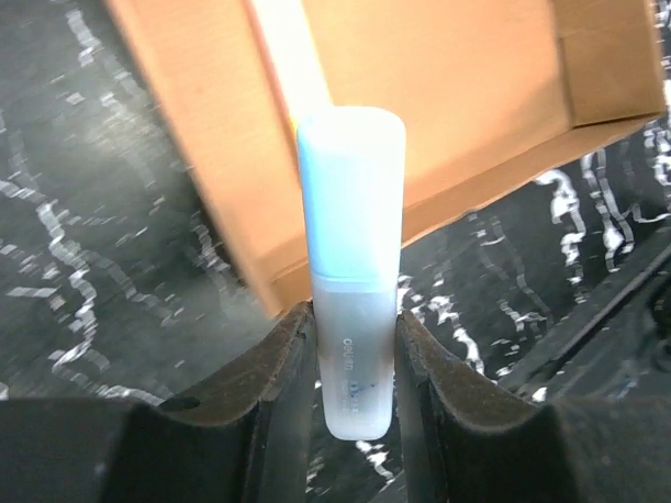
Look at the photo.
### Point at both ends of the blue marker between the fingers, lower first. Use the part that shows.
x=357, y=440 and x=350, y=106

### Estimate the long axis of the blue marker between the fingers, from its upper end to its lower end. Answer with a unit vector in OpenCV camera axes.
(0.04, 0.81, 0.59)

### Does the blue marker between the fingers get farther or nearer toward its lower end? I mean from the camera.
farther

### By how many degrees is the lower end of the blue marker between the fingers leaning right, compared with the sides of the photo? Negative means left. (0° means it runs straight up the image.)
1

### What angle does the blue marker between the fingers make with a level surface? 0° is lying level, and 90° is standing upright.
24°

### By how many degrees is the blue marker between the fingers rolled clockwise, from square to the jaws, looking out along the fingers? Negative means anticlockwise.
-1

